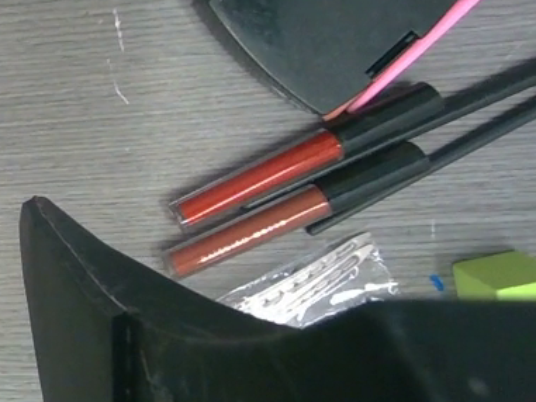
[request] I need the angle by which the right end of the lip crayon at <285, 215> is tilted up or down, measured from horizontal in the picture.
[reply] 25° up.
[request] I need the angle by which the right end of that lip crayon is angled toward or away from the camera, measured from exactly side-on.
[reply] 12° away from the camera.
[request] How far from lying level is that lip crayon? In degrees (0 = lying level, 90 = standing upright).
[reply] 2°.
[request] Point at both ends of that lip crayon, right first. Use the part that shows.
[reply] <422, 152> and <167, 268>
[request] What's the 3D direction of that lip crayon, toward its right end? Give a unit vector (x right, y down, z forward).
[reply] x=0.86, y=-0.47, z=0.19
